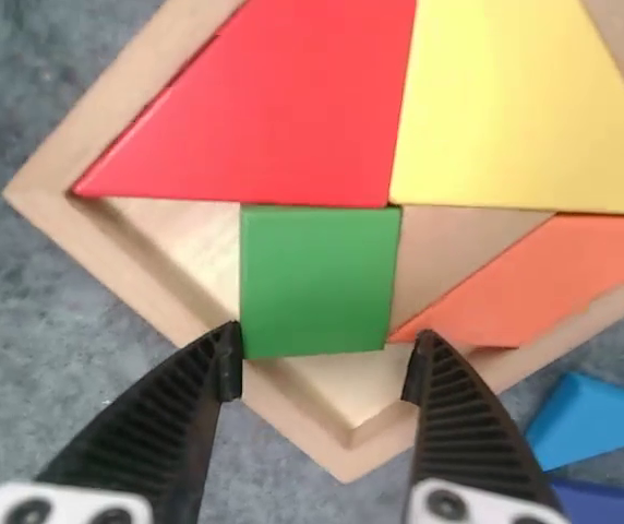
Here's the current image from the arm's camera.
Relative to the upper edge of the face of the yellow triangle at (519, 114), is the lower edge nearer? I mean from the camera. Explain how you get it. Normal (right, down, forward): x=0.05, y=0.40, z=-0.91
Result: nope
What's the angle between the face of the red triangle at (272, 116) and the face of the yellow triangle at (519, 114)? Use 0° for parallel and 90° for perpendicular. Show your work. Normal (right, down, forward): x=0.07, y=0.41, z=-0.91
Other normal: x=0.05, y=0.40, z=-0.91
Result: 1 degree
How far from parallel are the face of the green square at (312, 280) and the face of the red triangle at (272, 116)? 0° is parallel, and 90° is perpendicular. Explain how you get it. Normal (right, down, forward): x=0.11, y=0.42, z=-0.90
Other normal: x=0.07, y=0.41, z=-0.91
Result: 3 degrees
